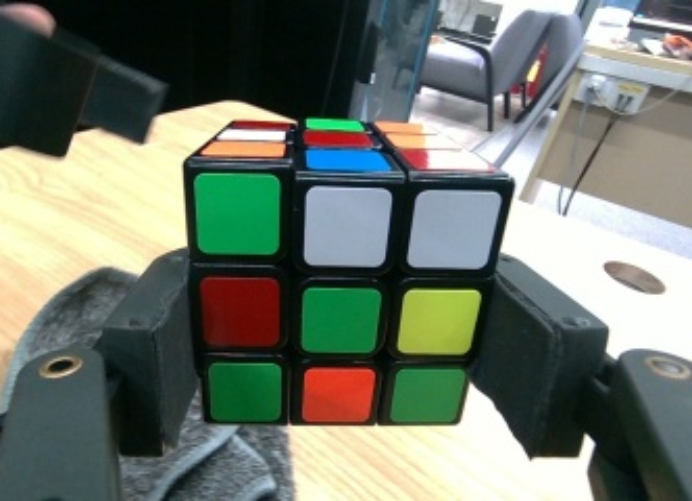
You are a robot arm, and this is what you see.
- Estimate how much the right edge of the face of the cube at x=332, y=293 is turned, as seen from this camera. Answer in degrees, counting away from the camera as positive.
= 5
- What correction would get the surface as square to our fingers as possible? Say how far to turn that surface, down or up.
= Turn it up by 4°
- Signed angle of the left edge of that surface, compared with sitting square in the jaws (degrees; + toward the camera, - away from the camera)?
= 0
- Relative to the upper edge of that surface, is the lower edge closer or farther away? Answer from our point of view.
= Farther away
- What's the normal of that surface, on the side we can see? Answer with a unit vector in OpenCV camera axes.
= x=0.10, y=0.37, z=-0.93
